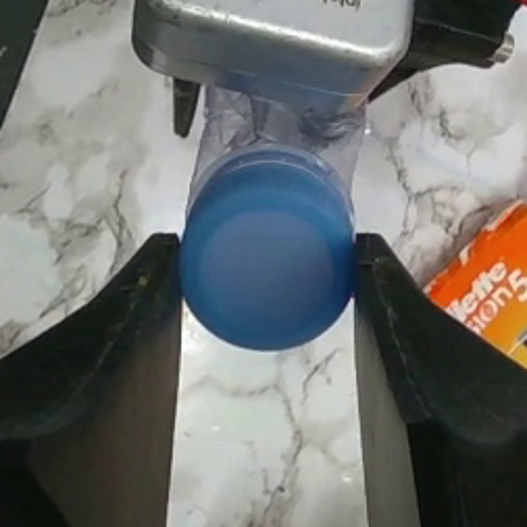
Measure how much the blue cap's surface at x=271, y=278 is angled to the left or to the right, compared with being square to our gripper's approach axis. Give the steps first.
Normal (right, down, forward): (0.04, 0.39, -0.92)
Fingers: (0.02, -0.85, 0.53)
Result: 6 degrees right.
